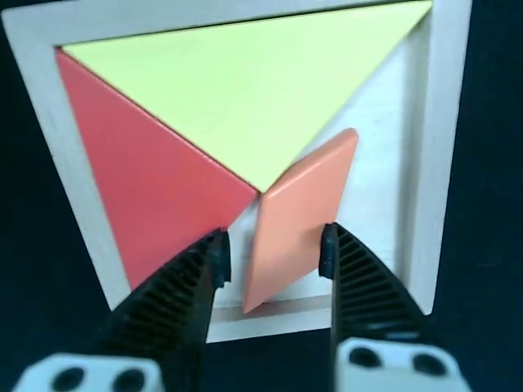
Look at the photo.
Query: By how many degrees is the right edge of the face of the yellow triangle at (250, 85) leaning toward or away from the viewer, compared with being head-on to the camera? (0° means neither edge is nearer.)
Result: 0°
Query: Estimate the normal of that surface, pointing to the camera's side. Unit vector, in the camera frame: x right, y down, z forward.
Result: [0.02, 0.38, -0.93]
